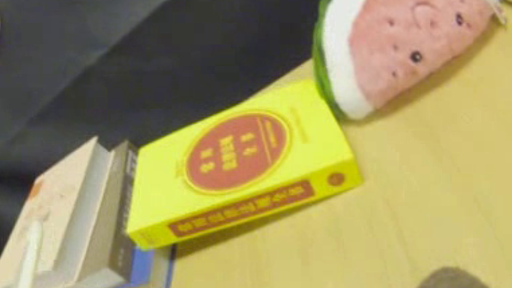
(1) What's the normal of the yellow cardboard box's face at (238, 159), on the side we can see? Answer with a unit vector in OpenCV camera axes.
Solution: [-0.37, -0.72, -0.59]
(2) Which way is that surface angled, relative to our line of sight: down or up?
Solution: up
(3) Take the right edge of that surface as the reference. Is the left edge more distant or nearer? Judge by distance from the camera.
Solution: more distant
